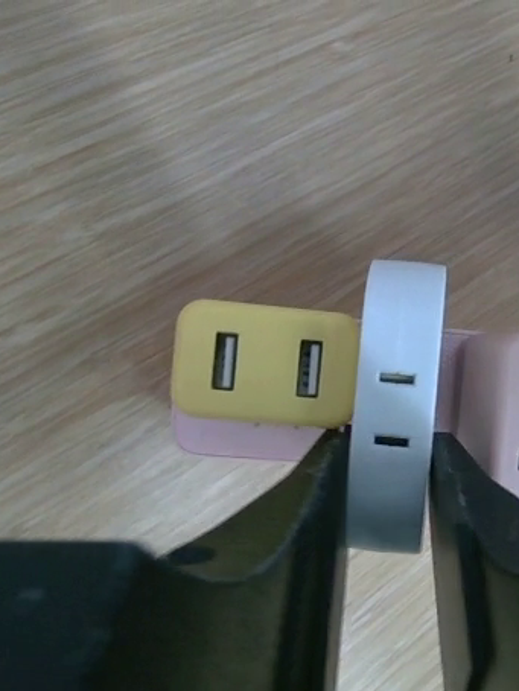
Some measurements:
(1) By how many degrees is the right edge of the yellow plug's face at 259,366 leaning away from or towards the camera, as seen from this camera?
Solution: 6° towards the camera.
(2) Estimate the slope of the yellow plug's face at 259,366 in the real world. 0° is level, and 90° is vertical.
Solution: 27°.
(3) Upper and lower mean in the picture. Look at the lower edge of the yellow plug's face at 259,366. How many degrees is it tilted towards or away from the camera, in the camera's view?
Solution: 2° away from the camera.
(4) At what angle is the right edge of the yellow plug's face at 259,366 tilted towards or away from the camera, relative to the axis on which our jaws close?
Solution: 7° away from the camera.
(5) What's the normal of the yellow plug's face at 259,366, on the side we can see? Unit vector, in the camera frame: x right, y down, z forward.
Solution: x=-0.10, y=-0.01, z=-0.99
